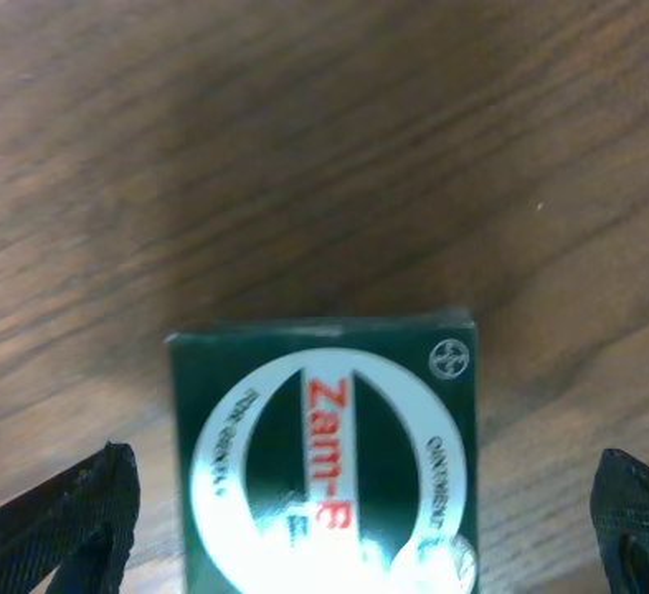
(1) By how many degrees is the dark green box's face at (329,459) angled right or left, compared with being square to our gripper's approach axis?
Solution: right by 1°
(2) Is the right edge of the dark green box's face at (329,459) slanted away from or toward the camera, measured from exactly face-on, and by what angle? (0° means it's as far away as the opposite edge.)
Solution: toward by 3°
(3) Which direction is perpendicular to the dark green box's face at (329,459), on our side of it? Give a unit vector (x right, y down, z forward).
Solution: (-0.05, 0.05, -1.00)
